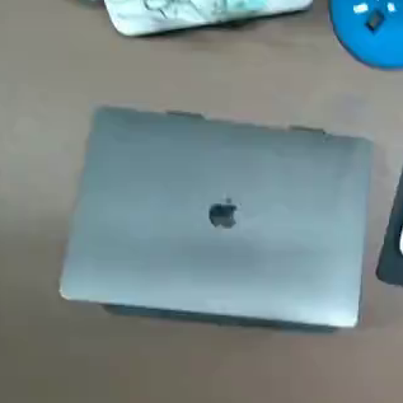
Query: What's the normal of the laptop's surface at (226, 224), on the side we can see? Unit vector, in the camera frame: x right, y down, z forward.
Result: [-0.18, -0.29, -0.94]
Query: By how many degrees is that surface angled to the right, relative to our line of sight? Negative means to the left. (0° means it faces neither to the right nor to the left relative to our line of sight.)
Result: -8
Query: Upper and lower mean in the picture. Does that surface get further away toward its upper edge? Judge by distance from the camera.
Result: Yep.
